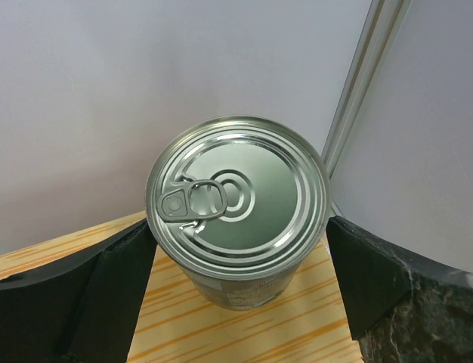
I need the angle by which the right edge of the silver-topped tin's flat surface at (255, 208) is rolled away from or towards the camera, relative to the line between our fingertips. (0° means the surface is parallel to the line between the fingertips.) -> 1° towards
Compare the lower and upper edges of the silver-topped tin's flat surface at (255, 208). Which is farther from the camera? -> upper
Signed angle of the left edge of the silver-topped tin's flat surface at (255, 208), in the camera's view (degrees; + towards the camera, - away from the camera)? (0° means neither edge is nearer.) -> 0
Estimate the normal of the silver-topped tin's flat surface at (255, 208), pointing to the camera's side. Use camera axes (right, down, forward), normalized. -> [-0.06, -0.42, -0.91]
